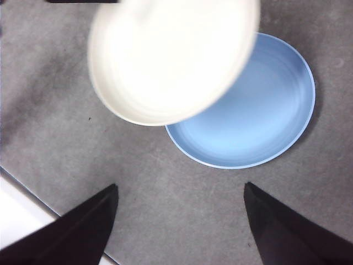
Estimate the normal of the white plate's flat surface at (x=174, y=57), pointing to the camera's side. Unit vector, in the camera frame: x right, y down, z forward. [-0.42, 0.04, -0.91]
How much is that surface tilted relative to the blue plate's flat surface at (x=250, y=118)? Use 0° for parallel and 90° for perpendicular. 20°
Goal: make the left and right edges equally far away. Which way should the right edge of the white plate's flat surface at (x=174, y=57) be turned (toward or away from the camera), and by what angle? turn it 26° away from the camera
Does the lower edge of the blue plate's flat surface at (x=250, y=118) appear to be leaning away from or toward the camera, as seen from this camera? toward
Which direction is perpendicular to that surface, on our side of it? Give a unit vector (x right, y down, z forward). [-0.35, -0.31, -0.89]
